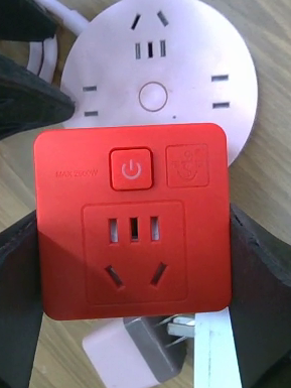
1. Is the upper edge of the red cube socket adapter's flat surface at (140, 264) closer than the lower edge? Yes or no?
yes
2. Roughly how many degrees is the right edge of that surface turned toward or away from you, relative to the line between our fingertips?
away by 2 degrees
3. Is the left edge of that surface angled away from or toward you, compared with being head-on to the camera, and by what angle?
0 degrees
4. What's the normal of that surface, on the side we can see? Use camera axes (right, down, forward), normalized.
[0.01, 0.08, -1.00]
